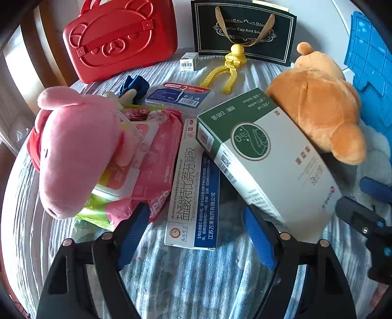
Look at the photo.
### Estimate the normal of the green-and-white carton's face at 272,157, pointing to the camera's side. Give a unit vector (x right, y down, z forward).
[0.05, -0.40, -0.92]

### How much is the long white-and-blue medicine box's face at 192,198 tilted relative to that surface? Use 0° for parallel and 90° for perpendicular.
7 degrees

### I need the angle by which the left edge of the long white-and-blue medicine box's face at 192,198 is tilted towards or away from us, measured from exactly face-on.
2 degrees away

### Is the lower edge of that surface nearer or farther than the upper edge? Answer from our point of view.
nearer

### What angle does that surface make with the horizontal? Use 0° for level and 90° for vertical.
5 degrees

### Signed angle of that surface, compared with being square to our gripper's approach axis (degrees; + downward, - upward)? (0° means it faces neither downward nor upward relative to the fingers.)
-42

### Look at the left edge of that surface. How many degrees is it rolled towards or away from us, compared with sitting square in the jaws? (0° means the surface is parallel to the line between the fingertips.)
2 degrees away

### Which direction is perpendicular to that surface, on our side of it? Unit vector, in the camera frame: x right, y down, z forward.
[-0.02, -0.49, -0.87]

